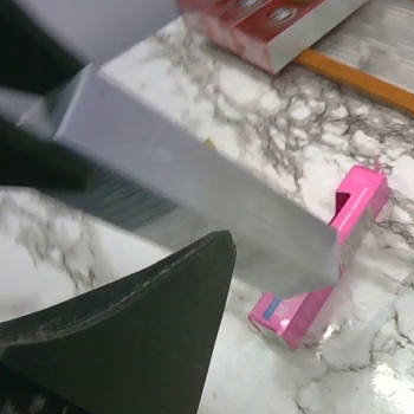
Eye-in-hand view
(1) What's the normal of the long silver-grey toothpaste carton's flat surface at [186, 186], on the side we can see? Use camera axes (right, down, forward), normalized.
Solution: (0.65, -0.28, -0.71)
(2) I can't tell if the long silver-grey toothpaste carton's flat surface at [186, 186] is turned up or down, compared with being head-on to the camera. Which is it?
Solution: Up.
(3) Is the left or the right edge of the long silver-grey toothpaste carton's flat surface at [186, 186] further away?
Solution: Right.
